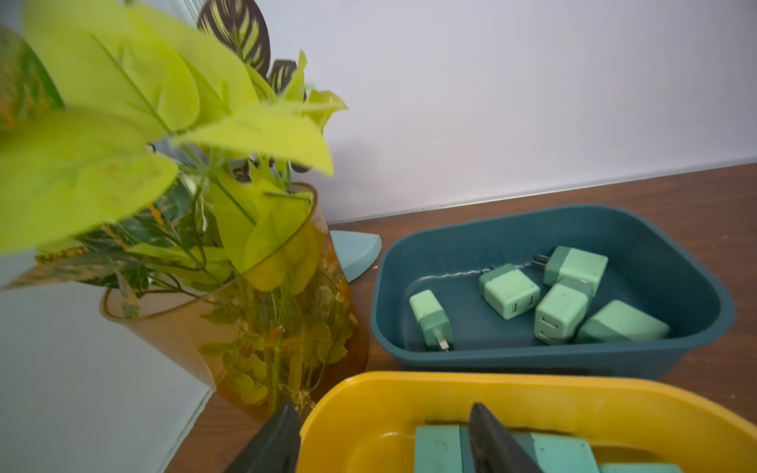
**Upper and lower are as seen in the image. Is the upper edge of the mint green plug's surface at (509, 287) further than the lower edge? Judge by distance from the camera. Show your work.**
Normal (right, down, forward): (-0.26, -0.80, -0.53)
Result: Yes.

